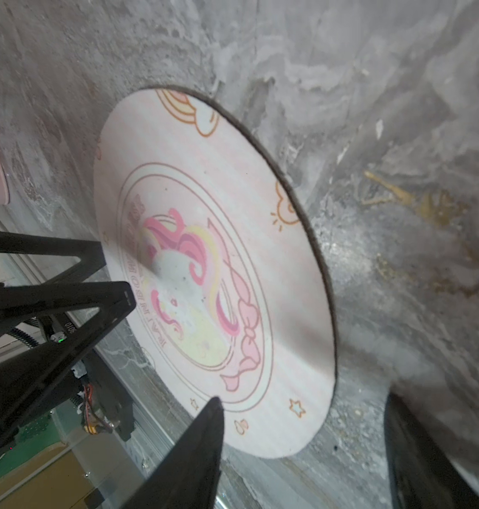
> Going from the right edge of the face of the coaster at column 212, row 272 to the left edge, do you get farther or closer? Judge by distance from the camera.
Farther
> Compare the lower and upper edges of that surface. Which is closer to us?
The upper edge
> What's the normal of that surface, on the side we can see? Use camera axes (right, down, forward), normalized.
x=-0.72, y=0.32, z=-0.62
